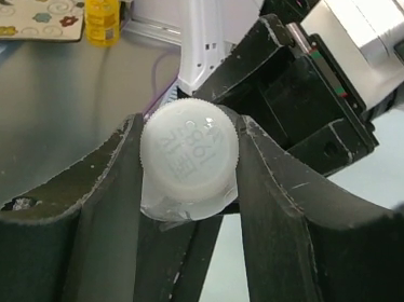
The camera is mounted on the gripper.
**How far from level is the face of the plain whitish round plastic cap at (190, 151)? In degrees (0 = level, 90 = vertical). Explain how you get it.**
Normal (right, down, forward): [0.09, -0.14, -0.99]
Up: [0.13, -0.62, -0.78]
Result: 31 degrees

